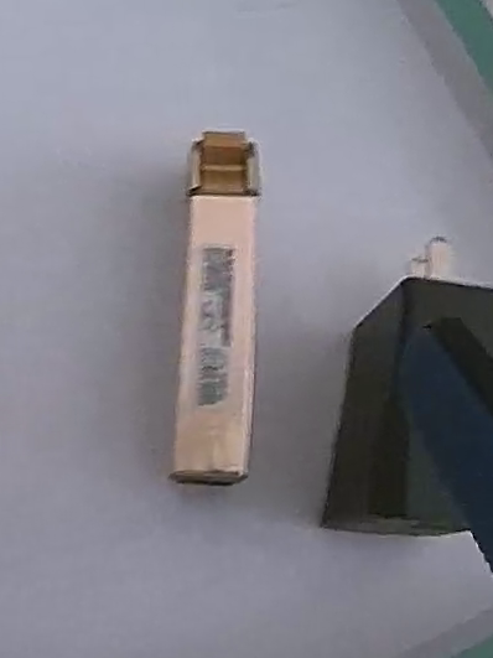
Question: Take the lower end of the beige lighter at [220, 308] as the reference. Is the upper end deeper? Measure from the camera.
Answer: Yes

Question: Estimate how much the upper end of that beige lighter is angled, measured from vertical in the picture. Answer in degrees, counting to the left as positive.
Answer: -2

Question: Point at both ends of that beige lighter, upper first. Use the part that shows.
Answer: [225, 130] and [209, 484]

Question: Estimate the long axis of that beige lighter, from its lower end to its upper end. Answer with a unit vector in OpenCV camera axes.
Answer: x=0.02, y=-0.96, z=0.26

